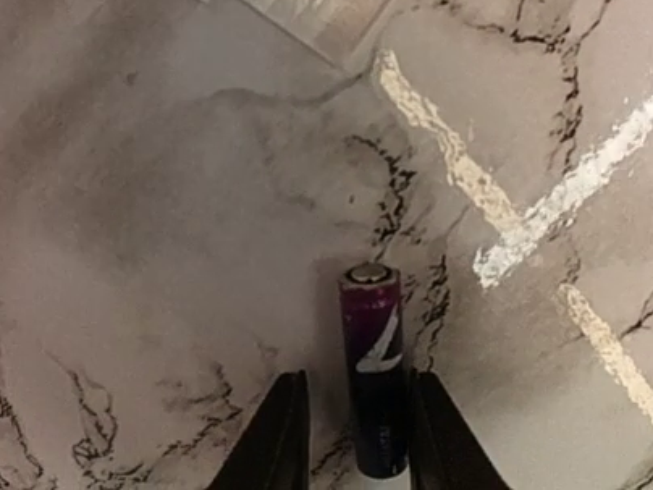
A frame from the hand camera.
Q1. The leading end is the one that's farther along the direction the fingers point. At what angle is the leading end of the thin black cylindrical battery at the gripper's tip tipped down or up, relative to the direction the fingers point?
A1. 71 degrees up

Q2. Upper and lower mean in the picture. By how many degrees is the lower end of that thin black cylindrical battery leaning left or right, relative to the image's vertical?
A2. 3 degrees right

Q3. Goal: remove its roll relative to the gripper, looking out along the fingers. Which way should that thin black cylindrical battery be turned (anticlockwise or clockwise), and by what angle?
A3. turn it 3 degrees clockwise

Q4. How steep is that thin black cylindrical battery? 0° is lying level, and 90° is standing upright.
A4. 1 degree

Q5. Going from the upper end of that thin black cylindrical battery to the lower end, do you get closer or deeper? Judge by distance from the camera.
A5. deeper

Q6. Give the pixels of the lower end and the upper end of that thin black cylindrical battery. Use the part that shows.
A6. (382, 478) and (370, 263)

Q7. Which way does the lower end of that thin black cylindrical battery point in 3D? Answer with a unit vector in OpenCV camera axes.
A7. [0.08, 0.94, 0.32]

